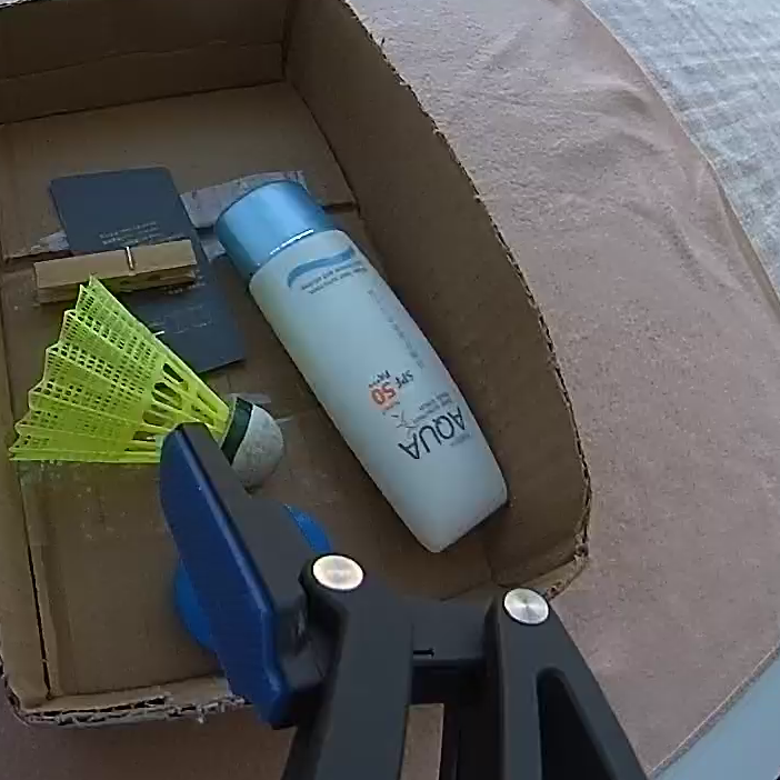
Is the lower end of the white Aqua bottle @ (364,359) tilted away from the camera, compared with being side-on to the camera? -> no
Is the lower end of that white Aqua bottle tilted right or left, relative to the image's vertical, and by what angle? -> right by 34°
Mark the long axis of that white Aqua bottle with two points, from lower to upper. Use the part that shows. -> (470,530) and (243,195)
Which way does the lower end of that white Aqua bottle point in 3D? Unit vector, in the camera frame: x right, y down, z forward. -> (0.57, 0.80, -0.18)
